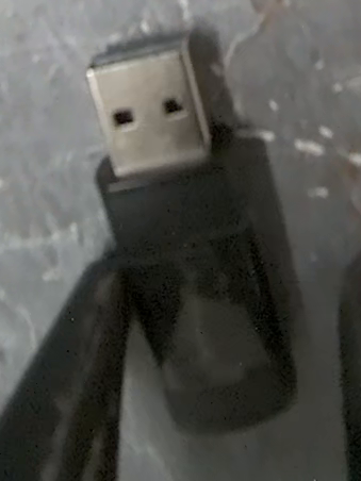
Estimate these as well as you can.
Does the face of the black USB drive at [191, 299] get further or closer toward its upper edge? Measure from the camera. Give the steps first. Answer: Normal (right, down, forward): x=-0.13, y=0.61, z=-0.78
Result: closer
